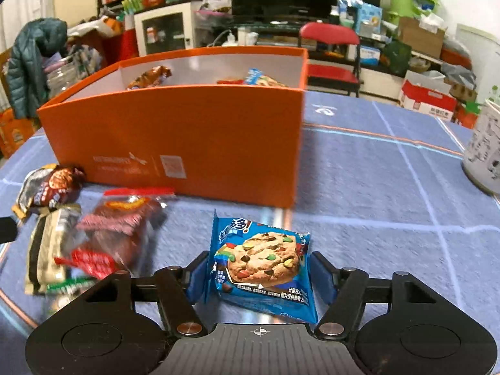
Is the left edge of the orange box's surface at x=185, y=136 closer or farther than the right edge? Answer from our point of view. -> Farther
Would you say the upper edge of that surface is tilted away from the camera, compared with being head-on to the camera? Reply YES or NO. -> NO
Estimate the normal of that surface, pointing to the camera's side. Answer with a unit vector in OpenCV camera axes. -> (-0.21, 0.67, -0.72)
